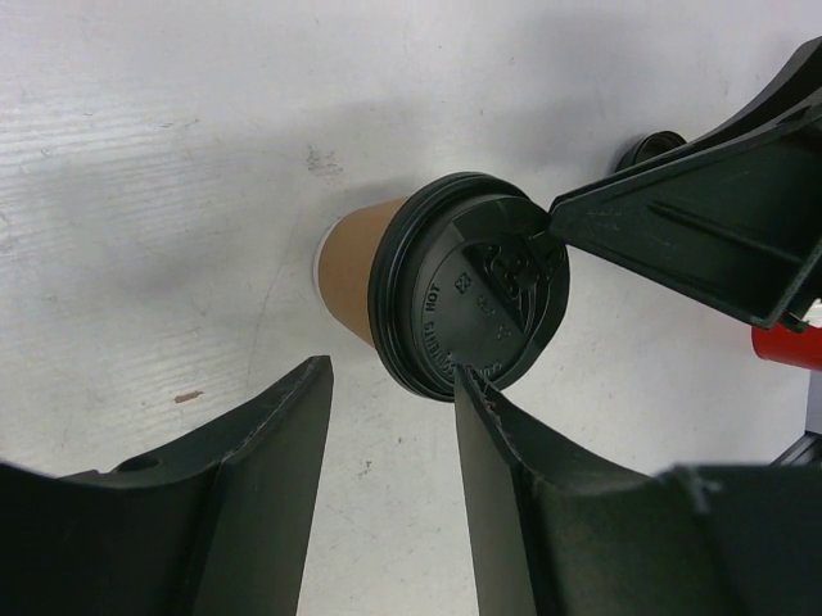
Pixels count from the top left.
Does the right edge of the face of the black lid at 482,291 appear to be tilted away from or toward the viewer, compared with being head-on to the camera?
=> Away.
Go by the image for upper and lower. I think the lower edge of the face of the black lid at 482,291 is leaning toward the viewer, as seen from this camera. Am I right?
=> Nope.
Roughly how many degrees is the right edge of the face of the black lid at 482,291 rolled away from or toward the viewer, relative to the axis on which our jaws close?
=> Away by 34 deg.
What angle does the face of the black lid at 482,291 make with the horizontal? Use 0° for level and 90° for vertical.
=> 4 deg.
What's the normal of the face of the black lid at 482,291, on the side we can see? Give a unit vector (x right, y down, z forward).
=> [0.54, 0.24, -0.80]
